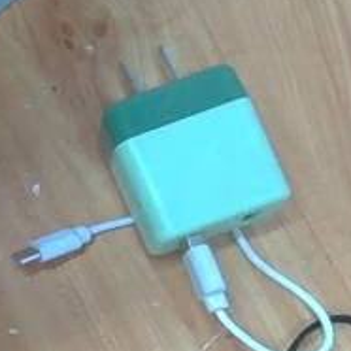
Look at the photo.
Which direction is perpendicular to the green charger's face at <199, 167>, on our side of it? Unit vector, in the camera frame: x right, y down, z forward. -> (0.16, -0.24, -0.96)
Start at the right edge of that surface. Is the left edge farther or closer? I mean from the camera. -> Closer.
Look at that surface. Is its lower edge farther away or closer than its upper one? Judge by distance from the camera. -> Closer.
